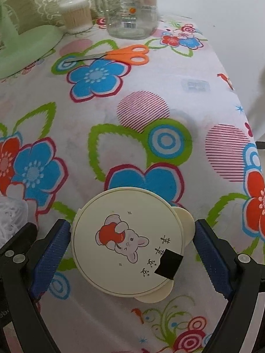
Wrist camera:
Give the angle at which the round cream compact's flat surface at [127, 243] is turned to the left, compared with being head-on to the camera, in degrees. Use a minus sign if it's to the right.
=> 3
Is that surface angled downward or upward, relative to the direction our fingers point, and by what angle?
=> 33 deg up
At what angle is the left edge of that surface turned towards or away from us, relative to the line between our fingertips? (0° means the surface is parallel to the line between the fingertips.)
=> 2 deg away
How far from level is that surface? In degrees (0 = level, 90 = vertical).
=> 1 deg
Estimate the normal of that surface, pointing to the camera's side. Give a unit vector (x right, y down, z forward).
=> [-0.03, -0.30, -0.95]
